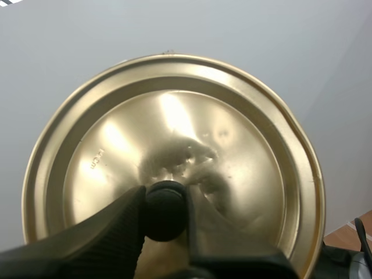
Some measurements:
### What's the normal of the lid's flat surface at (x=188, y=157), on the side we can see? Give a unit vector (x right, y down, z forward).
x=-0.06, y=-0.09, z=-0.99

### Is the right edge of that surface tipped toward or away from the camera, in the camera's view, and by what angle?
3 degrees toward

